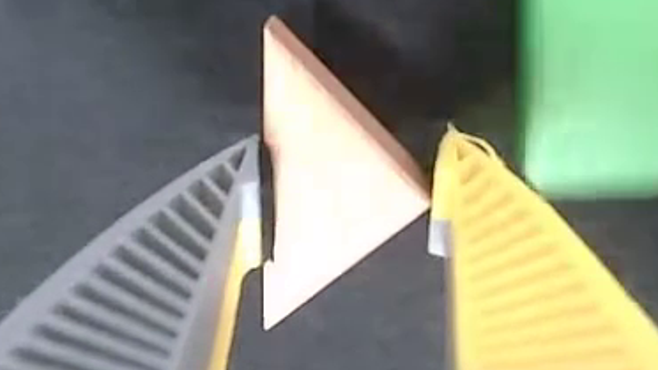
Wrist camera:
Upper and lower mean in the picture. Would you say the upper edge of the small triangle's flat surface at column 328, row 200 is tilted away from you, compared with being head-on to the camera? No.
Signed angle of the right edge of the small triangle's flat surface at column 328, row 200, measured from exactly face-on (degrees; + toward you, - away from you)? 11
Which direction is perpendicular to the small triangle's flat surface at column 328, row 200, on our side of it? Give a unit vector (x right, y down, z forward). (-0.18, 0.42, -0.89)
